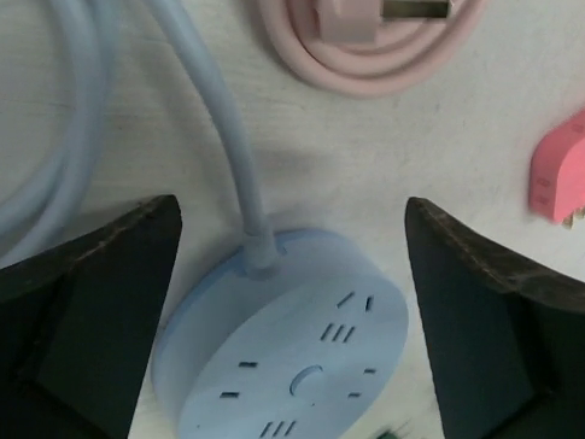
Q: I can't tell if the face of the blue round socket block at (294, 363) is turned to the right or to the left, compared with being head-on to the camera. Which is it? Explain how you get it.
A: Normal (right, down, forward): [0.45, 0.50, -0.74]
Result: to the right
